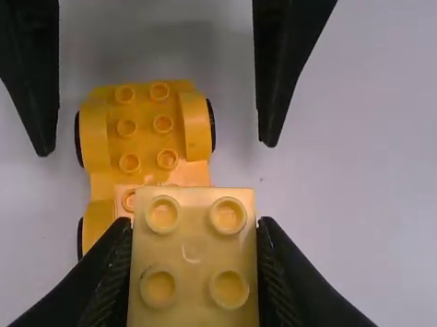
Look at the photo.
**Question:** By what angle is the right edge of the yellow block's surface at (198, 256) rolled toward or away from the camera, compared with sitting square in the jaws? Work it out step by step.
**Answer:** Normal (right, down, forward): x=0.09, y=-0.23, z=-0.97
Line between the fingertips: x=1.00, y=-0.01, z=0.07
Result: 1 deg away

